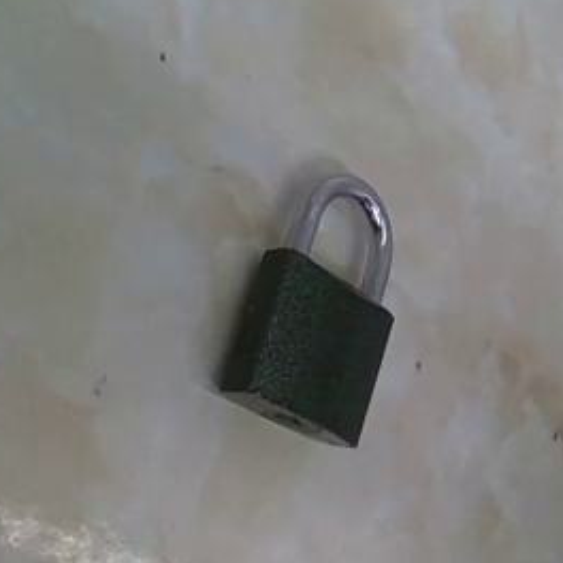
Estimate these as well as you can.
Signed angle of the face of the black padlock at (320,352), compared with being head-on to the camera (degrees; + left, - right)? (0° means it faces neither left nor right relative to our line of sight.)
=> -42
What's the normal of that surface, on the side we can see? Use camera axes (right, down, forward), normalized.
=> x=0.64, y=-0.03, z=-0.77
